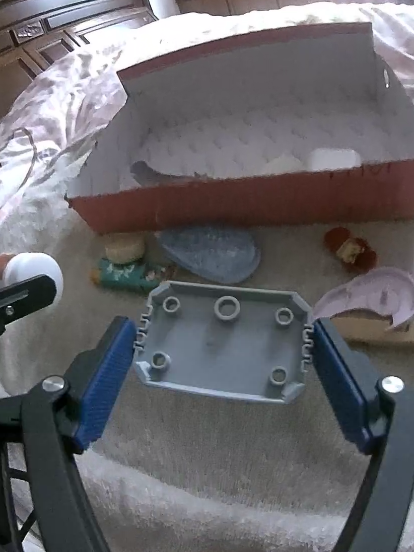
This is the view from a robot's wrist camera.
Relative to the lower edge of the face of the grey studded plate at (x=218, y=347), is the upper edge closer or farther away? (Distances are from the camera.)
farther away
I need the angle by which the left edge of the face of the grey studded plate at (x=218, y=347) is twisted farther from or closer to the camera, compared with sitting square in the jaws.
6° farther
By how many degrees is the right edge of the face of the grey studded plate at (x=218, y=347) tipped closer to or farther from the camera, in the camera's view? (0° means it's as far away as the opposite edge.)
6° closer
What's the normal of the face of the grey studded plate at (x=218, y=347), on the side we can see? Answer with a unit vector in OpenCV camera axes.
x=-0.14, y=-0.42, z=-0.90
